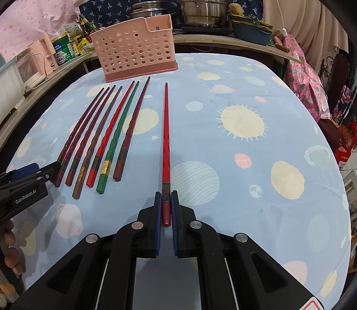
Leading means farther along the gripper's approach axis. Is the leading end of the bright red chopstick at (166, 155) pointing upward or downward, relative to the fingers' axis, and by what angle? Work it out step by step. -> Ends: upper (166, 82); lower (166, 227)
Axis, lower to upper (right, down, forward): x=-0.05, y=-0.79, z=0.62
Fingers: x=-0.08, y=-0.22, z=0.97
Result: up by 39°
